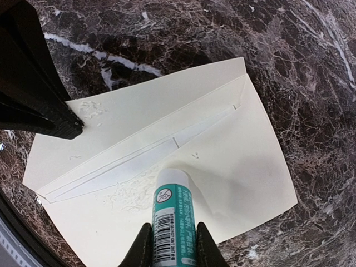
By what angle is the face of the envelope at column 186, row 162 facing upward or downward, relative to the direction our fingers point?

Upward by 17°

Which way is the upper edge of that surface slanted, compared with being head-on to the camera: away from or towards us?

Towards us

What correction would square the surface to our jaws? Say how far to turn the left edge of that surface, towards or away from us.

Turn it towards us by 6°

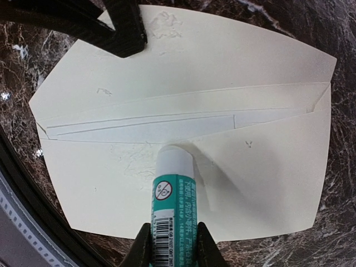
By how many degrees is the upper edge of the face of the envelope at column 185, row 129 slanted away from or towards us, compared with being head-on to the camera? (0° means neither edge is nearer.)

Towards us by 13°

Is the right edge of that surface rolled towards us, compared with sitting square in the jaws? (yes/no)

Yes

